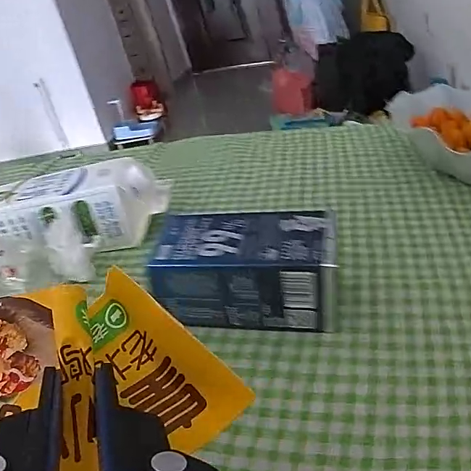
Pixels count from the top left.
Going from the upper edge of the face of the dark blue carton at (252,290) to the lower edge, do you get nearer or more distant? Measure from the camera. More distant
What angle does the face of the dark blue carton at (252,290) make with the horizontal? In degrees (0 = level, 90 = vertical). 90°
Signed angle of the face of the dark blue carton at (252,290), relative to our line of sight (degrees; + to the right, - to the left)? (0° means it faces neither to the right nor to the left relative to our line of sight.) -12
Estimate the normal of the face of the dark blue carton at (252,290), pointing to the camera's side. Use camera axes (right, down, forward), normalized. [-0.18, 0.56, -0.81]
